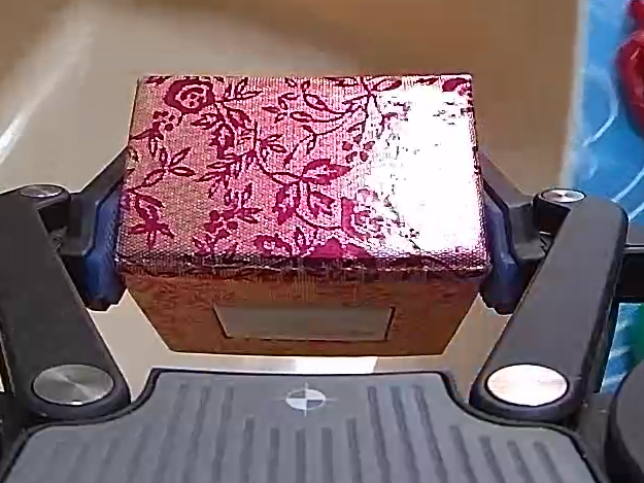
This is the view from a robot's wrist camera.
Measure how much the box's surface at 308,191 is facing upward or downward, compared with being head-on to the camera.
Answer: 27° upward.
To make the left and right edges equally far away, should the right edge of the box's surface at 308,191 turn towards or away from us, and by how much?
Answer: Turn it 1° away from us.
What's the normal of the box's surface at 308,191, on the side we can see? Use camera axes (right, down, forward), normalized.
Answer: x=-0.01, y=-0.40, z=-0.92
